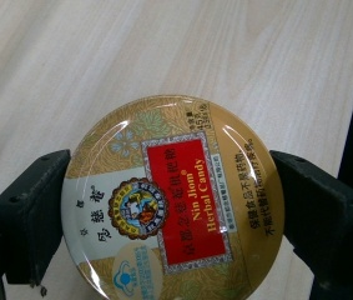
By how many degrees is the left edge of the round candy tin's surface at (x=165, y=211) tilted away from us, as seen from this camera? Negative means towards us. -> -6
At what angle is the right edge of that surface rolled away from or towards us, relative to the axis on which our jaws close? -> 2 degrees away
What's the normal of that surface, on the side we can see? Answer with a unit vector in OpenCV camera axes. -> [0.15, -0.10, -0.98]
